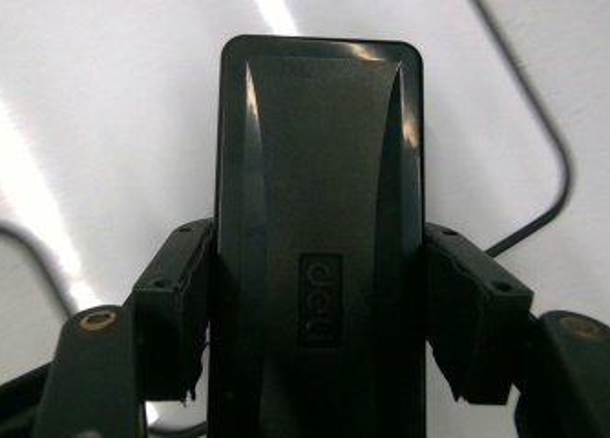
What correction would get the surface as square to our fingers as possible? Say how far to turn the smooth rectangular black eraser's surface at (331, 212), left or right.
turn it right by 1°
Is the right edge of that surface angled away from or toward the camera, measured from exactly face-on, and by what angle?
away by 8°
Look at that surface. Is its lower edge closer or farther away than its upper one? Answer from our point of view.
closer
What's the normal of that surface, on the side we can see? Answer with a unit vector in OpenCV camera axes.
[0.08, -0.14, -0.99]
